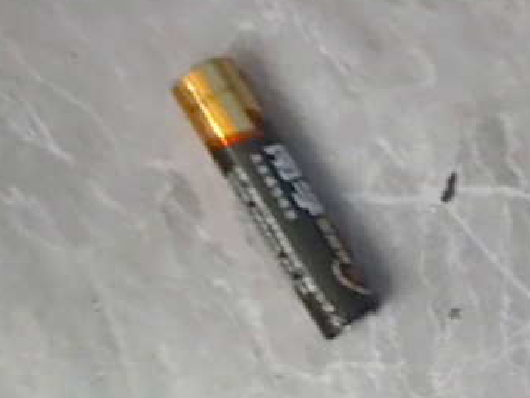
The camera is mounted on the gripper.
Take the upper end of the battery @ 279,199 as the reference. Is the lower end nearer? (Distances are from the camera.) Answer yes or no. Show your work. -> Ends: lower 353,324; upper 199,65
Axis, upper to lower (right, down, forward): [0.50, 0.84, -0.21]
Result: yes
